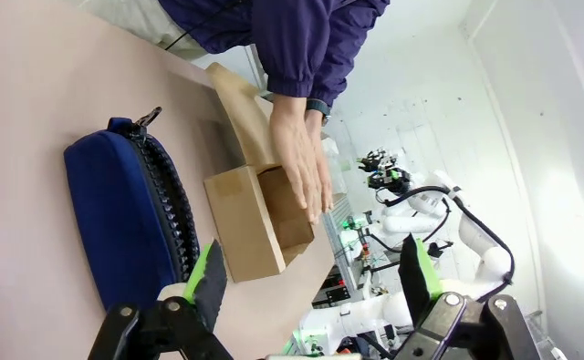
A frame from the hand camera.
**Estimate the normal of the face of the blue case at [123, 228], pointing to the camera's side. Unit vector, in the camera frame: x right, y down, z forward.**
[-0.04, 0.04, -1.00]

